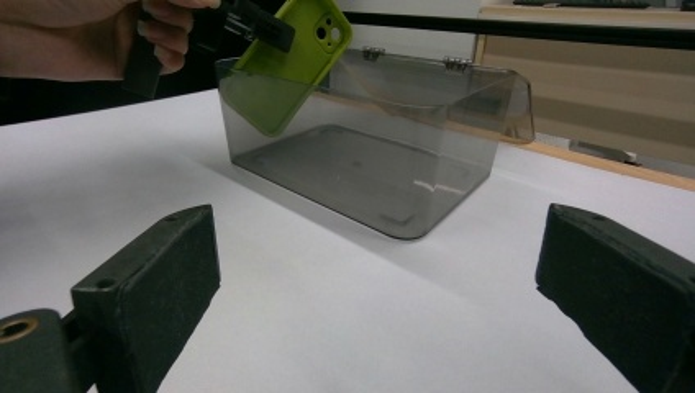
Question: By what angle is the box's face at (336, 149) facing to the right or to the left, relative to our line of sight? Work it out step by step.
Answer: Normal (right, down, forward): [-0.63, 0.39, -0.67]
Result: Left by 43°.

